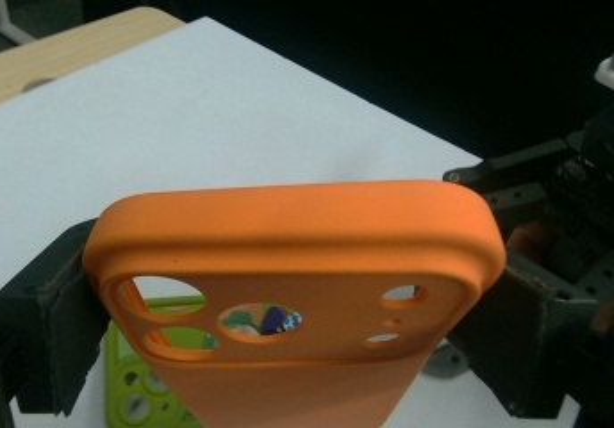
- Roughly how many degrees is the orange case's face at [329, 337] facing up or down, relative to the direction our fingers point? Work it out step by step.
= Normal (right, down, forward): x=0.09, y=0.74, z=-0.67
Fingers: x=-0.17, y=-0.30, z=0.94
Result: Down by 30 degrees
